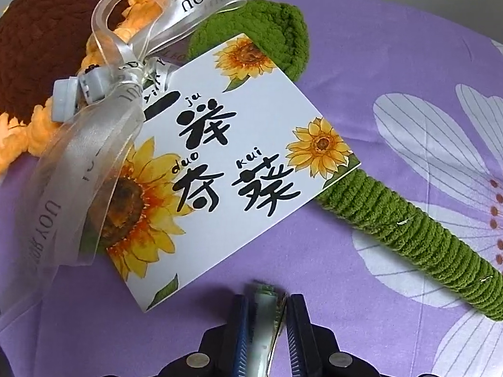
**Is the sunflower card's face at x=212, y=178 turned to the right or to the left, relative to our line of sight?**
Left.

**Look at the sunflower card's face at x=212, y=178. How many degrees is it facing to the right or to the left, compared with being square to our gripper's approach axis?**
Left by 1°.

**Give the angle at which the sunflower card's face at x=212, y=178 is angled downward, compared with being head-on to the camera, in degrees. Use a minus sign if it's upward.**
-17

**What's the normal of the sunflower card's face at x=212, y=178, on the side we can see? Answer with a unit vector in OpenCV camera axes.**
[-0.07, -0.25, -0.97]

